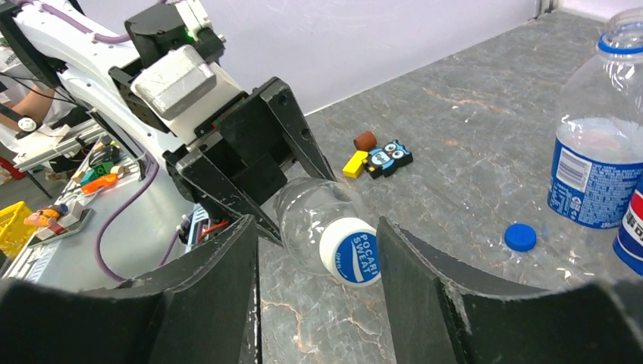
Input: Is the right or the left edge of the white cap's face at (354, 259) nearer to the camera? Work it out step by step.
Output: Normal (right, down, forward): [0.14, 0.16, -0.98]
Result: Left.
